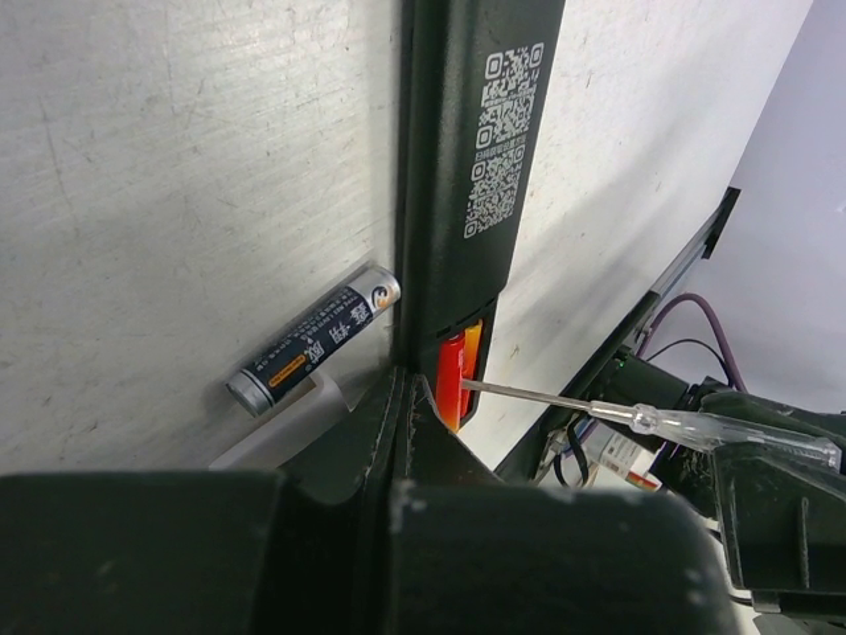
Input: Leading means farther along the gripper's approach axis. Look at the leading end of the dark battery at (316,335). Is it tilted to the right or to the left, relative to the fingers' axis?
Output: Right
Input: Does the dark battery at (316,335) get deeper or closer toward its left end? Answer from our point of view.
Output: Closer
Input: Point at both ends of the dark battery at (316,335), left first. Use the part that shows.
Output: (238,401) and (391,272)
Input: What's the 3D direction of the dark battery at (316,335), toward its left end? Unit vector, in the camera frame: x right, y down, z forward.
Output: x=-0.62, y=0.59, z=-0.52
